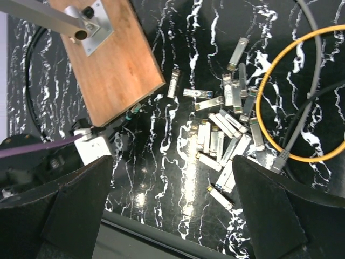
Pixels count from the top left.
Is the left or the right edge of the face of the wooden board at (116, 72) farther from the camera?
left
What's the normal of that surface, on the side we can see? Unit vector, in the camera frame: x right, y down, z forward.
(-0.47, 0.04, -0.88)
